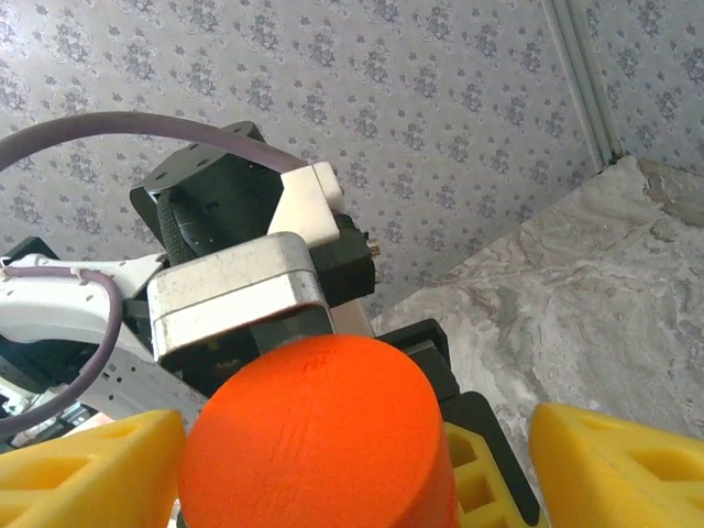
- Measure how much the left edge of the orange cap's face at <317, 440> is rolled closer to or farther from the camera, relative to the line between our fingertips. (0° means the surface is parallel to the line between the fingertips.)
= Farther by 8°.
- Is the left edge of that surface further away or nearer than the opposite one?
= Further away.
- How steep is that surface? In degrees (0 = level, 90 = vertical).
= 23°.
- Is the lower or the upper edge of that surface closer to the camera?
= Lower.
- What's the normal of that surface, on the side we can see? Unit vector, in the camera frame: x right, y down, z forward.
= [-0.16, -0.78, -0.60]
